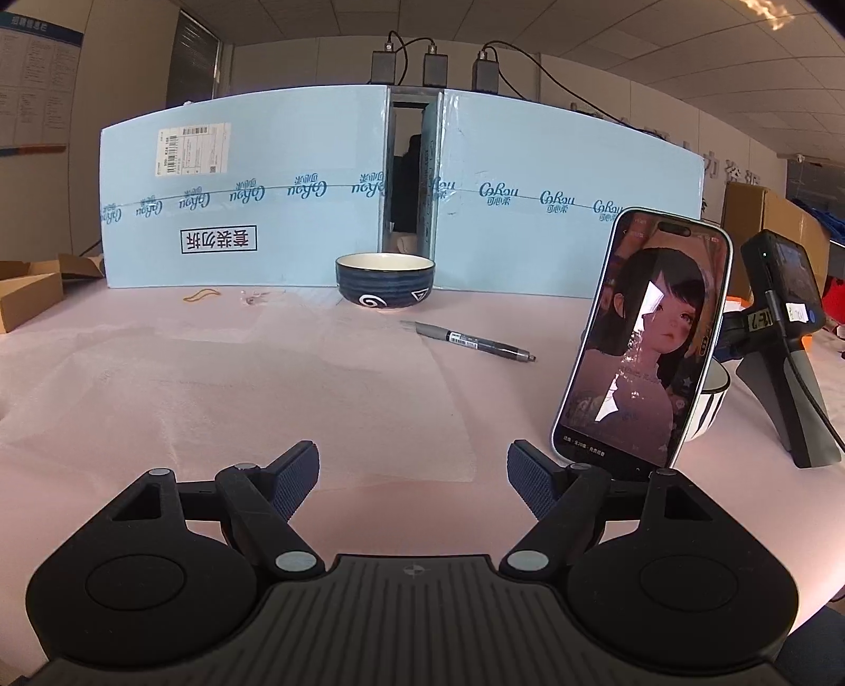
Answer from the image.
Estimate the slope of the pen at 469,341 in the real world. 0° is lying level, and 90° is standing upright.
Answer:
1 deg
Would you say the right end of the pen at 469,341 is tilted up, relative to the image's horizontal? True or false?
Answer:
False
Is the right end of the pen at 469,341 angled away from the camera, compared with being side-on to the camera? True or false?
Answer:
False
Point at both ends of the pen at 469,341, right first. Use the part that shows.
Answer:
535,359 and 404,324
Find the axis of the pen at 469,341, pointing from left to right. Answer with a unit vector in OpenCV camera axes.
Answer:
x=0.86, y=0.24, z=-0.45
